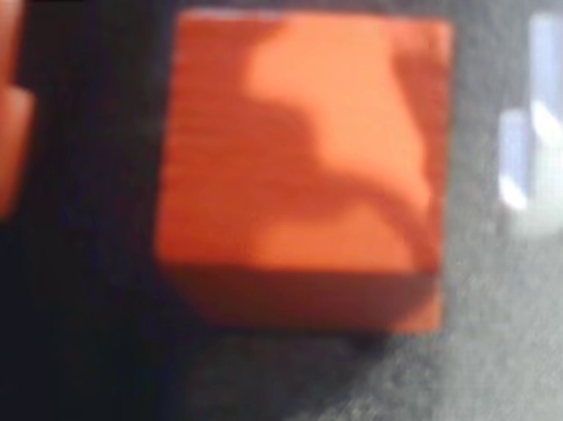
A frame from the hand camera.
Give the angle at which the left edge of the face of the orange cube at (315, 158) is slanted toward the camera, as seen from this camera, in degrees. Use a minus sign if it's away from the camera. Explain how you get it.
Normal (right, down, forward): [-0.11, -0.33, -0.94]
Result: -5
